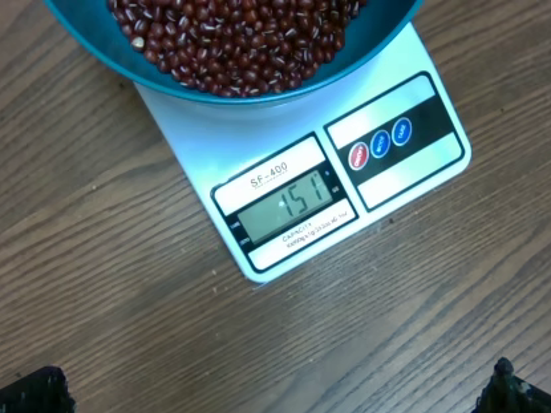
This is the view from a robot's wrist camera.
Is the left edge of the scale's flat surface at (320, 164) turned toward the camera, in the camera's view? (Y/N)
Y
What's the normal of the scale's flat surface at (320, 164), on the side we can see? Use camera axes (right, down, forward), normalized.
(0.07, 0.03, -1.00)
